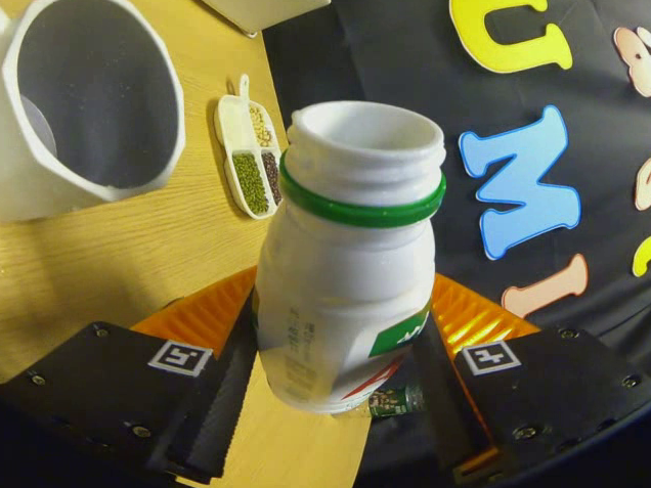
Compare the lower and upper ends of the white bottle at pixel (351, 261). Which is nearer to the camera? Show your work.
Ends: upper (379, 103); lower (316, 413)
Axis, lower to upper (right, down, forward): (0.11, -0.86, -0.49)
Result: upper

